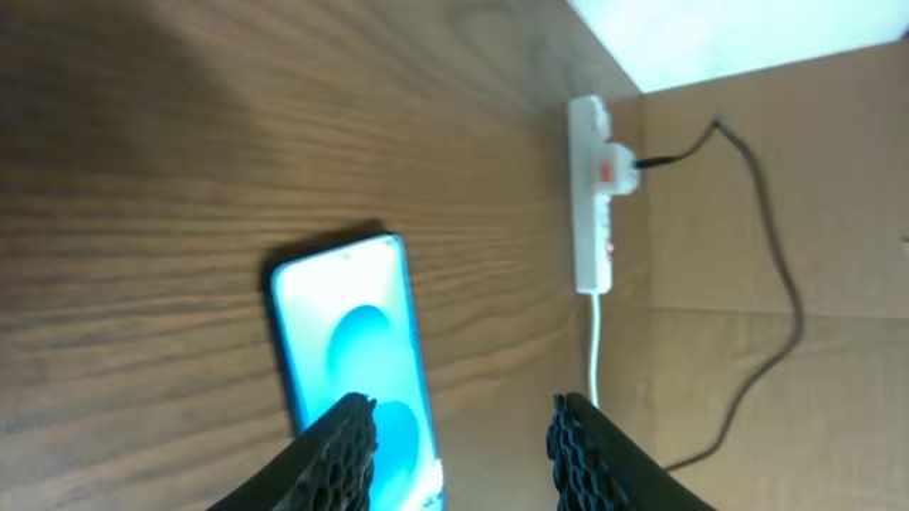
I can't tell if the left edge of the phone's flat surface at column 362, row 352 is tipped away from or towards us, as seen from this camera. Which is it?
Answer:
Towards
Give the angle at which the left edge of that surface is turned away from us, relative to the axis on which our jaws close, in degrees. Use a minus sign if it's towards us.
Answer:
-57
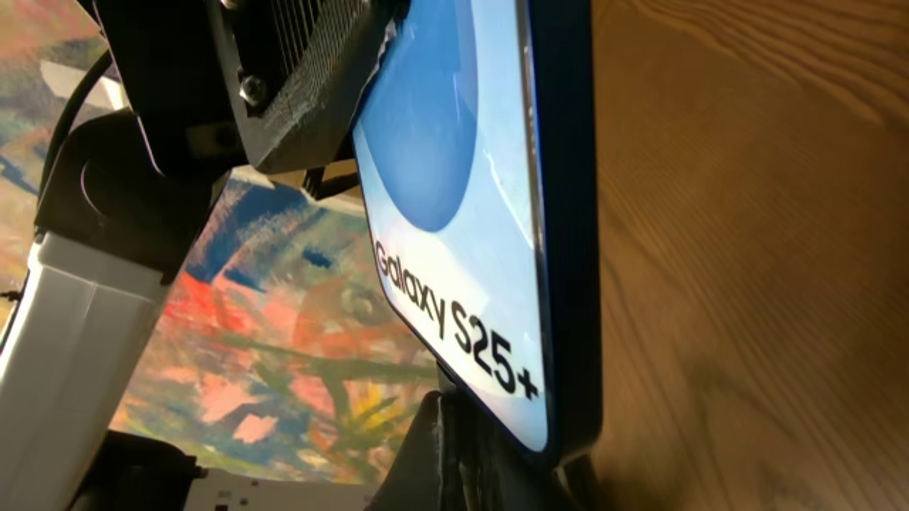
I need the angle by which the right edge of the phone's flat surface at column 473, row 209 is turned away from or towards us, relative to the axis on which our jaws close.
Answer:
61° towards
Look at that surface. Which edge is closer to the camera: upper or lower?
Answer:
Upper
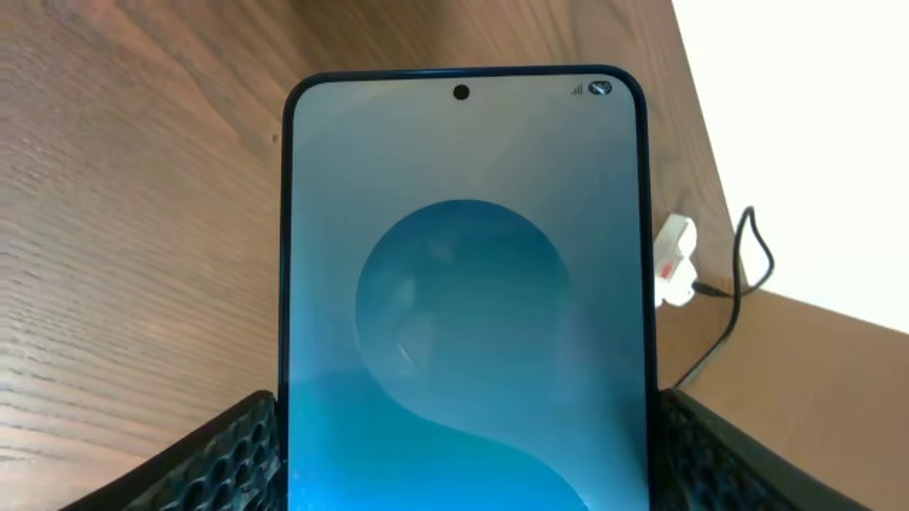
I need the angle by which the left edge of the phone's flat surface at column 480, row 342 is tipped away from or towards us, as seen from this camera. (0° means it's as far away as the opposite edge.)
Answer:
3° towards
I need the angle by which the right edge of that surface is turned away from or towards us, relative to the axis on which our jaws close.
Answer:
0°
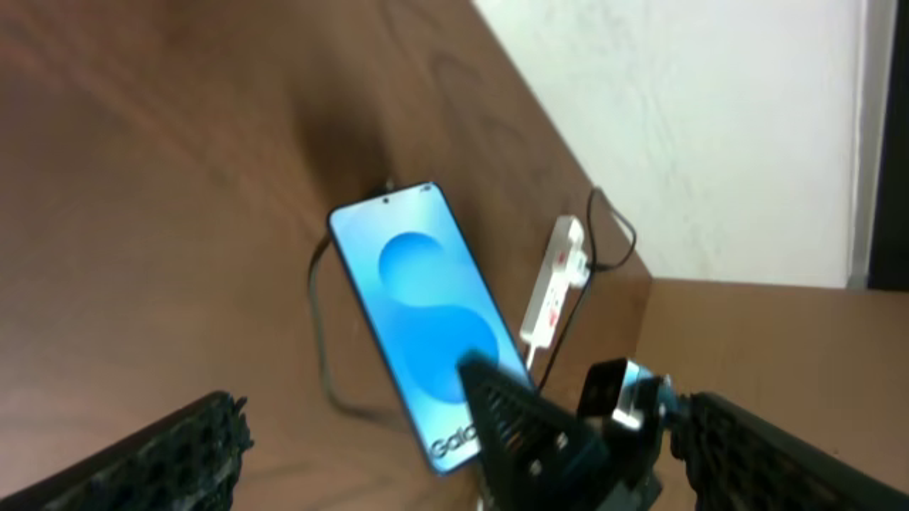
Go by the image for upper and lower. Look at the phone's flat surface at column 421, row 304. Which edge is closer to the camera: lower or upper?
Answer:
Lower
